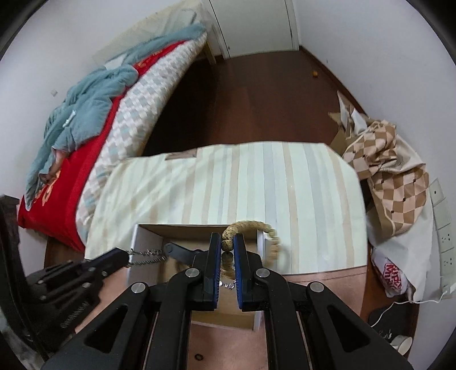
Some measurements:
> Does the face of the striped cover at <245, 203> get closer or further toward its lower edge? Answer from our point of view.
closer
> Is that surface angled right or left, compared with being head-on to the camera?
left
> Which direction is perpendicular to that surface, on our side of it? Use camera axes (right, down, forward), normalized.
[-0.24, -0.49, -0.84]
